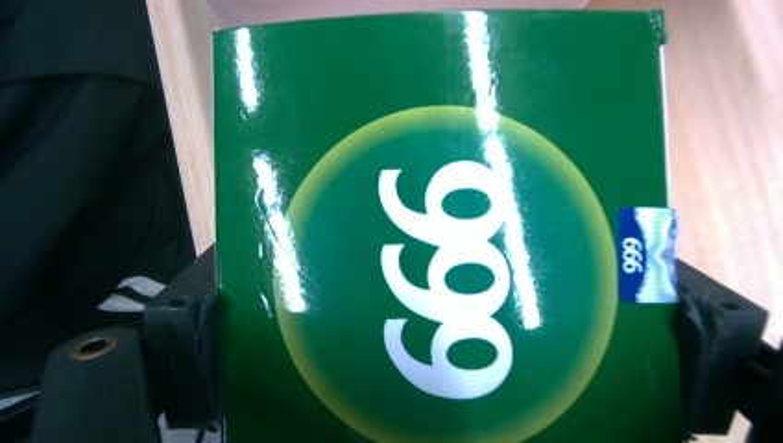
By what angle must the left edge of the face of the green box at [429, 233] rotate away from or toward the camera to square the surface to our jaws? Turn it toward the camera by 1°
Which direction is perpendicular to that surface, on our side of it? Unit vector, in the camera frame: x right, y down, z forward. (0.00, -0.01, -1.00)
